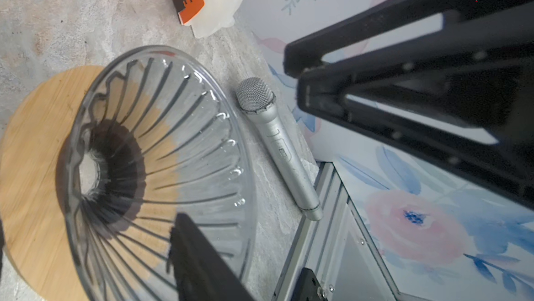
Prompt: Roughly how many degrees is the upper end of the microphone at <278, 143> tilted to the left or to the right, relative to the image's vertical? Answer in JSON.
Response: {"direction": "left", "degrees": 27}

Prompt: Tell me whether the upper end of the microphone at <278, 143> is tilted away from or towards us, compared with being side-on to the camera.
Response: towards

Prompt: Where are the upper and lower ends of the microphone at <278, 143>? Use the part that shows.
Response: <245, 78> and <317, 220>

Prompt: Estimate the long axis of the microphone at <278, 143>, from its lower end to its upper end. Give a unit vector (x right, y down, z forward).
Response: (-0.33, -0.72, -0.61)

